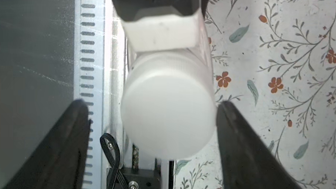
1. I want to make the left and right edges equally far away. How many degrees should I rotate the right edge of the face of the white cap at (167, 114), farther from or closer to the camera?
Turn it farther from the camera by 4°.
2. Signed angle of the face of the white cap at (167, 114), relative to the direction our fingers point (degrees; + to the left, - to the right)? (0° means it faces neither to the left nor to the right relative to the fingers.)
6
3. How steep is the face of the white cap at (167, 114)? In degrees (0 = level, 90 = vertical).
8°.
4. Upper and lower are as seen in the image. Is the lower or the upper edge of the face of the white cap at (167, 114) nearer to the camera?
The upper edge.
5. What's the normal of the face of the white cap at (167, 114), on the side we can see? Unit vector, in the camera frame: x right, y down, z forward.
(-0.05, 0.56, -0.83)
